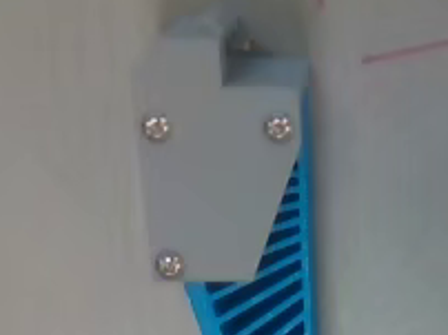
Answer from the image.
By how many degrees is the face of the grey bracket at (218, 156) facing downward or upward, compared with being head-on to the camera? Down by 13 deg.
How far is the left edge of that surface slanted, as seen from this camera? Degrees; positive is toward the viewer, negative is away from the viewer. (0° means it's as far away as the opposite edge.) -6
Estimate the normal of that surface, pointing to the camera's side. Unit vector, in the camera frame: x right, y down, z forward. (-0.09, 0.24, -0.97)
